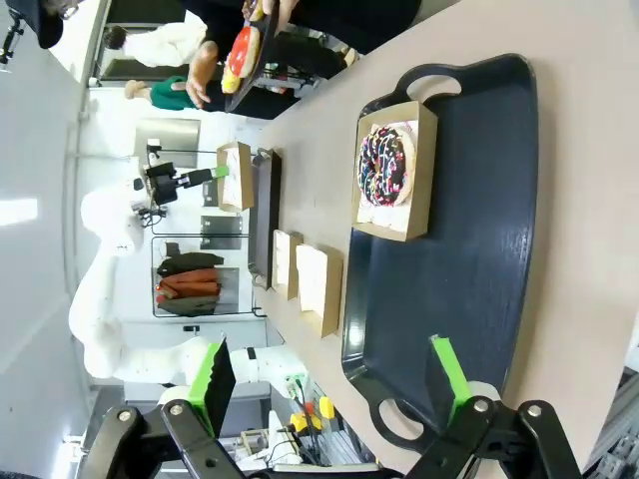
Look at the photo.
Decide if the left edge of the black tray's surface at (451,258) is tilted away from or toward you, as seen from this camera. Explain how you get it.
Normal (right, down, forward): [-0.93, -0.01, -0.38]
Result: away from me
